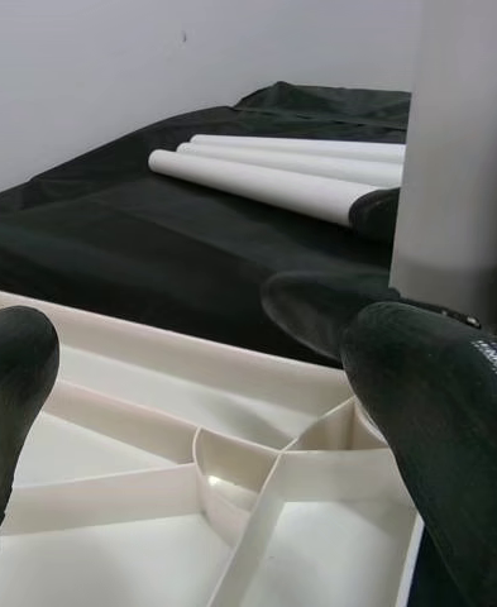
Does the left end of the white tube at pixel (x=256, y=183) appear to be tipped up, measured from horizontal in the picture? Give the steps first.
Ends: left (x=149, y=158); right (x=369, y=210)
Result: yep
